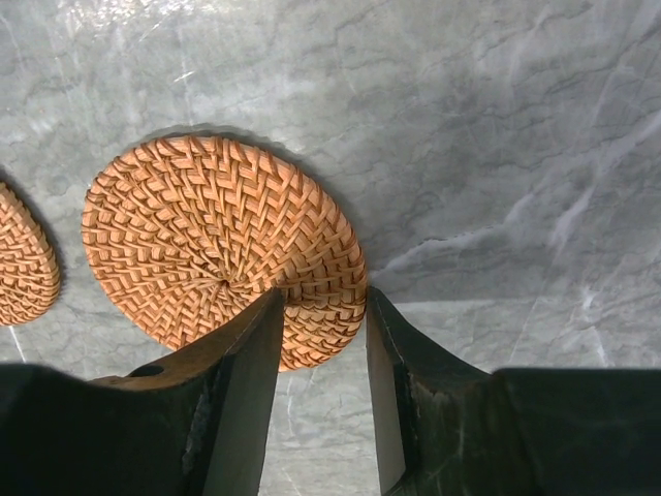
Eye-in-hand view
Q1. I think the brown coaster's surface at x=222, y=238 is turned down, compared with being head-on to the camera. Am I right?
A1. yes

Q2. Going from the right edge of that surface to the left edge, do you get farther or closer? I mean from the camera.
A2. farther

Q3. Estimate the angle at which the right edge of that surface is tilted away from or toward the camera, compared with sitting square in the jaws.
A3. toward the camera by 8°

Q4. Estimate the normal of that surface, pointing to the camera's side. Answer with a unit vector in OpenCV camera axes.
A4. [-0.17, 0.55, -0.82]

